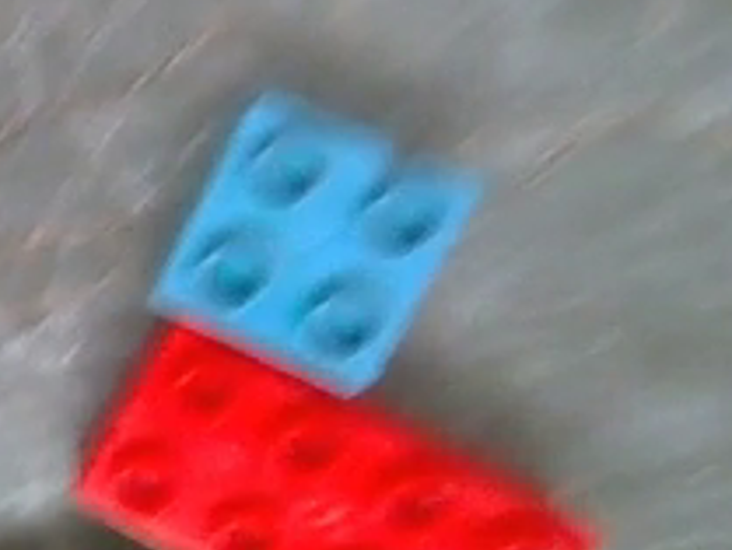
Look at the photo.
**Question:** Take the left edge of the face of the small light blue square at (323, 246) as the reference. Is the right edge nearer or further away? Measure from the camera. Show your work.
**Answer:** Normal (right, down, forward): [0.17, 0.14, -0.97]
Result: Further away.

